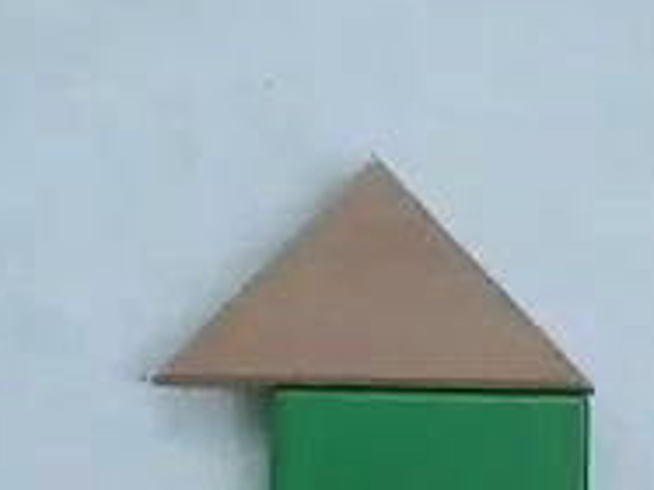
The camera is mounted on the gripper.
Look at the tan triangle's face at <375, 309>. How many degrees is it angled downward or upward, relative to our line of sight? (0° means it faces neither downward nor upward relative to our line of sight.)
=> upward by 16 deg
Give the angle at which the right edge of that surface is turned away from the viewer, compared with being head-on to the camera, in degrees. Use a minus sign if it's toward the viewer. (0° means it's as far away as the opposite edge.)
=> -4
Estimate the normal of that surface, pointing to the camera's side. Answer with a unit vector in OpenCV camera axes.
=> [-0.10, -0.30, -0.95]
